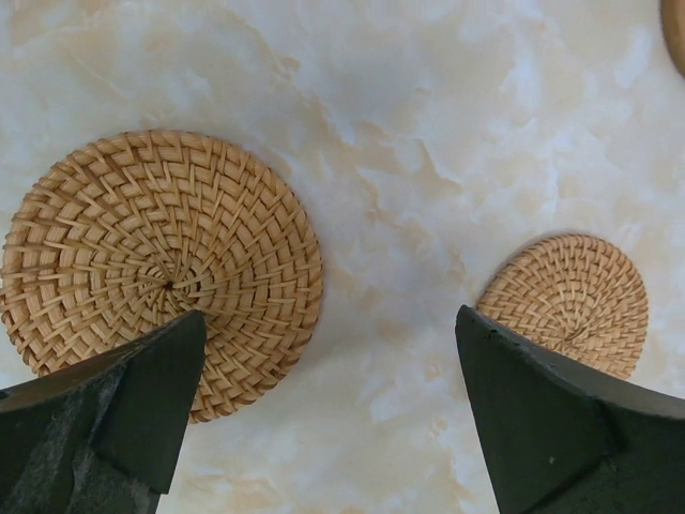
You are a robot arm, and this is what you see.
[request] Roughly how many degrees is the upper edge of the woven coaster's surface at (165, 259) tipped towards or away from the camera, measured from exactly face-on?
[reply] Towards the camera by 10°
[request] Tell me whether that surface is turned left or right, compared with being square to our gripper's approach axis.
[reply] Right
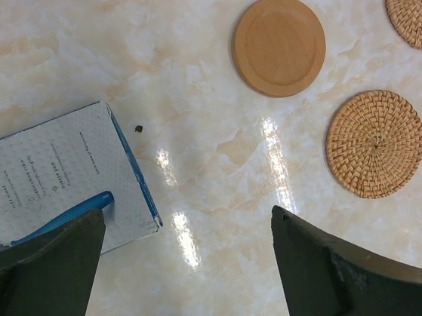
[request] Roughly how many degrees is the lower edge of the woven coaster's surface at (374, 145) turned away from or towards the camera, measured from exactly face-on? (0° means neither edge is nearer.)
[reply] 0°
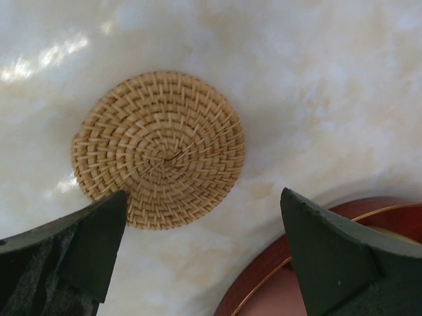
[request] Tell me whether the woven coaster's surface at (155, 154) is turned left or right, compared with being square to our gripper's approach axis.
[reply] Right
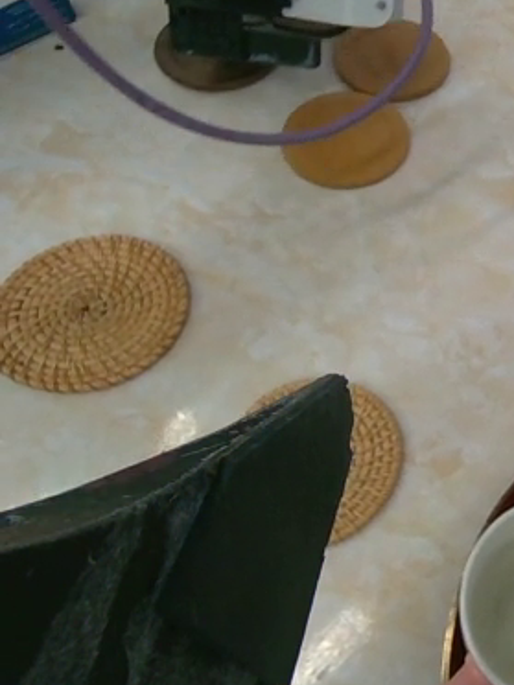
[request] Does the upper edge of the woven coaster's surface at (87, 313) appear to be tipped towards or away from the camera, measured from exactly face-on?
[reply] Away from the camera
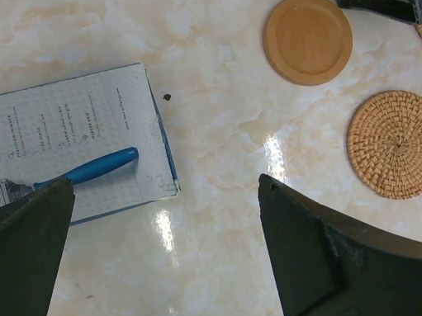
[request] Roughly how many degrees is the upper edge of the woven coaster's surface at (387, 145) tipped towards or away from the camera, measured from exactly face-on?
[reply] Away from the camera by 2°
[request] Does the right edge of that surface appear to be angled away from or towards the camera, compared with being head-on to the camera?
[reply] Away from the camera
